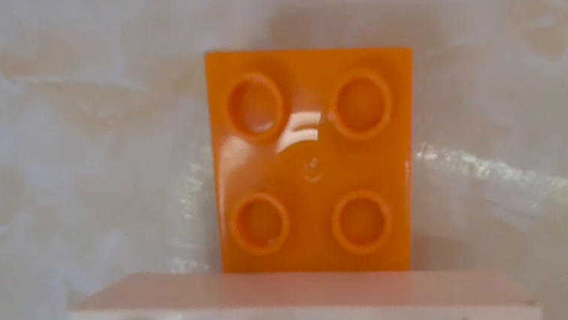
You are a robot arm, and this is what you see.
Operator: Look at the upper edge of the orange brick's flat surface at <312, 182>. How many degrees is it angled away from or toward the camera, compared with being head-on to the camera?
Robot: toward by 5°
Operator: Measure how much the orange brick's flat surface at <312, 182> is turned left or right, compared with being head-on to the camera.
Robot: left by 8°
